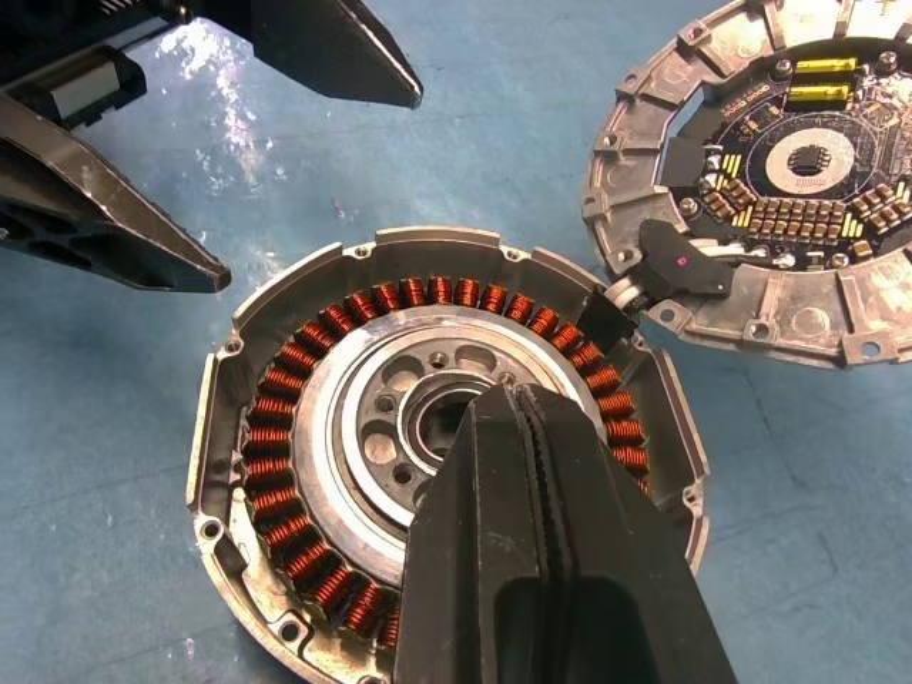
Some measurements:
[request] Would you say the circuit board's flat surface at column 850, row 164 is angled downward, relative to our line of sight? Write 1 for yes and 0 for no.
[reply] 0
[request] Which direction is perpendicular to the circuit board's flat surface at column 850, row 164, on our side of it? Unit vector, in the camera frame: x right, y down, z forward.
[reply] [-0.48, -0.28, -0.83]
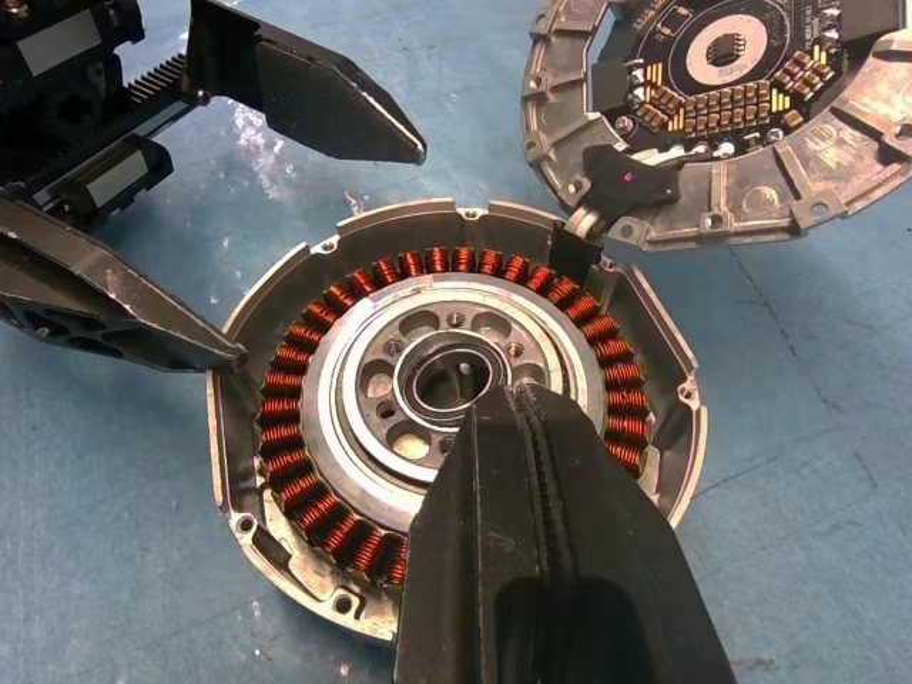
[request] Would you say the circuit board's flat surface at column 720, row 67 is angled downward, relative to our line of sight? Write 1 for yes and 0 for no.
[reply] 0
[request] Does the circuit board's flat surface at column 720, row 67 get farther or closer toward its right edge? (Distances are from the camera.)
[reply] closer
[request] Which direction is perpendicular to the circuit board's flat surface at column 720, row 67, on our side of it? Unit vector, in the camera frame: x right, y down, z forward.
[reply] [-0.53, -0.16, -0.83]
